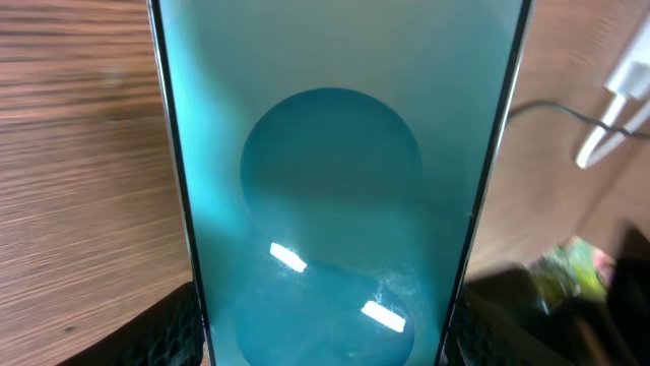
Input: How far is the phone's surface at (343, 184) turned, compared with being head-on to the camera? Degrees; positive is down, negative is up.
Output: 20
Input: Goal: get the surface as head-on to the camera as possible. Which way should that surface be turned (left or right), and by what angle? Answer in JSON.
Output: {"turn": "left", "degrees": 4}
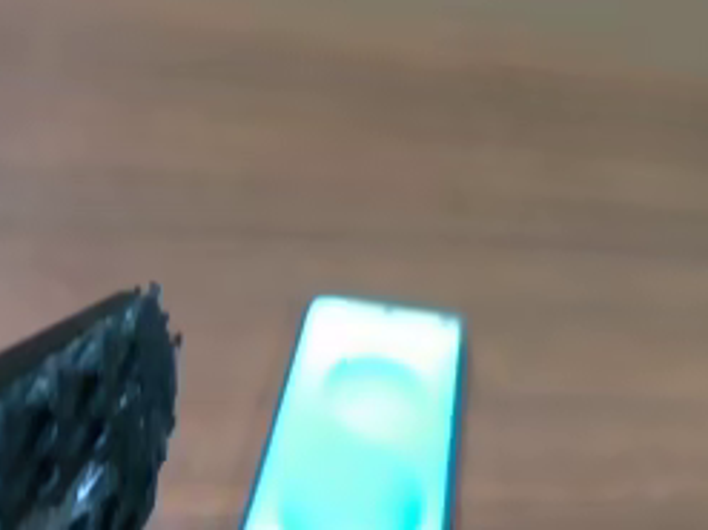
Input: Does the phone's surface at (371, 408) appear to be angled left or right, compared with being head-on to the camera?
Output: Right
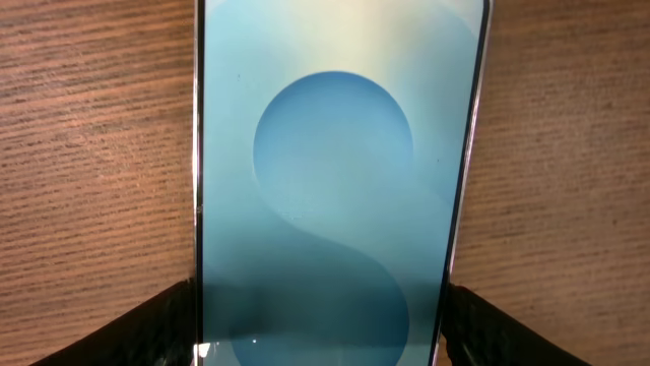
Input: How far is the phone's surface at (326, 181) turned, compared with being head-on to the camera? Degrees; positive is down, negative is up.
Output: 10
